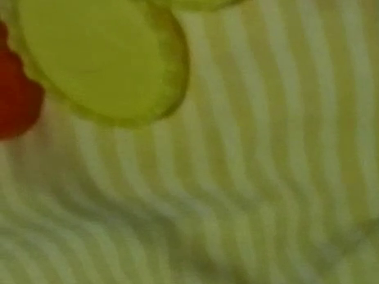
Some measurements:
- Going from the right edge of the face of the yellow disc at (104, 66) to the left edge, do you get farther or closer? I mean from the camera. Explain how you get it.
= Normal (right, down, forward): (-0.49, 0.33, -0.81)
Result: farther
